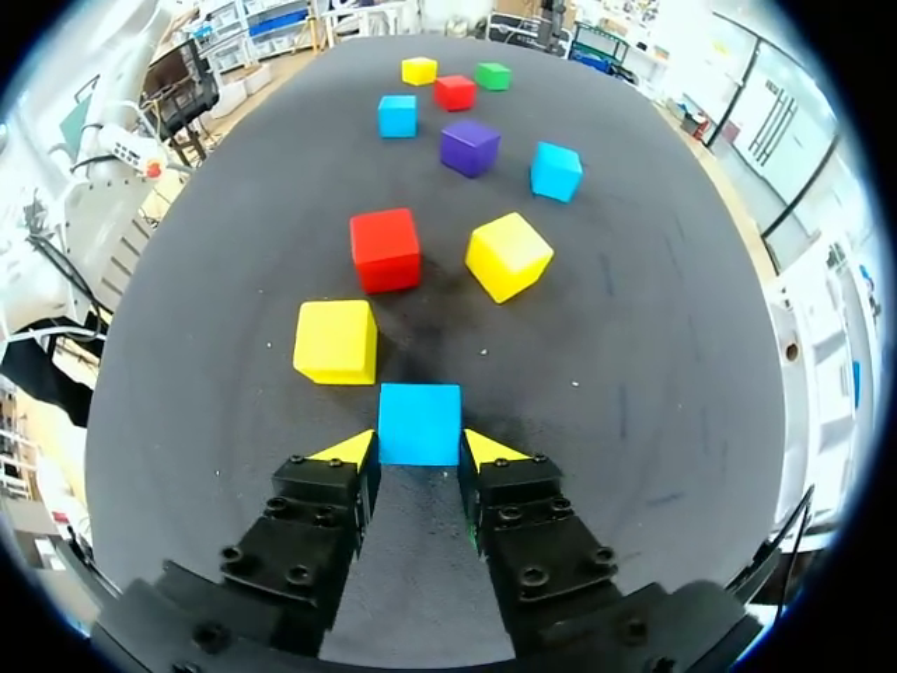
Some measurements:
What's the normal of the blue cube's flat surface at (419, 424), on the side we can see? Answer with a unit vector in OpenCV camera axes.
[0.09, -0.32, -0.94]
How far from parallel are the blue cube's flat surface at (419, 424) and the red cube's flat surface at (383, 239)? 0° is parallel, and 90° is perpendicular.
1°
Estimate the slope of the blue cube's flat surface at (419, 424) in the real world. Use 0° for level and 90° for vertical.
2°
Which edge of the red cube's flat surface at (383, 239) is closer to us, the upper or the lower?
the lower edge
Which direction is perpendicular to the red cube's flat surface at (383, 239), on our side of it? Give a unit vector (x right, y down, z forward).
[0.09, -0.33, -0.94]
